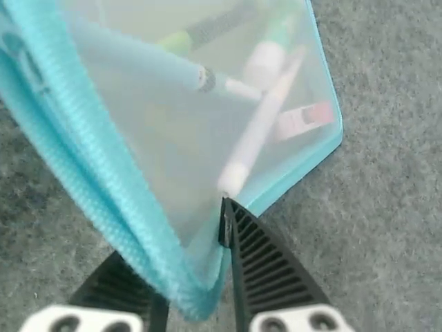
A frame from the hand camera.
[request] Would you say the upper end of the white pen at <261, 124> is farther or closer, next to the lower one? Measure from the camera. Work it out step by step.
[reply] Ends: upper <303, 46>; lower <222, 194>
Axis, lower to upper (right, down, forward): [0.46, -0.81, 0.37]
Result: farther
